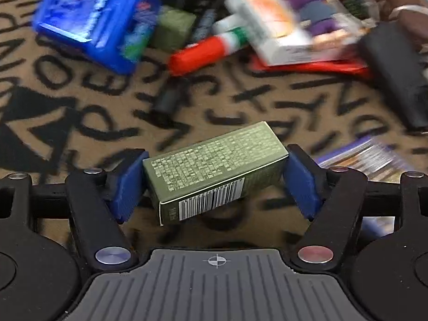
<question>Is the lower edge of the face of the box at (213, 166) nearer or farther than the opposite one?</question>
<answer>Nearer</answer>
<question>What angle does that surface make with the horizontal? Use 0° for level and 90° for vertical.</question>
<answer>8 deg</answer>
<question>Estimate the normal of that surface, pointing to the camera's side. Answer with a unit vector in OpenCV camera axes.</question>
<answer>(0.05, -0.55, -0.83)</answer>
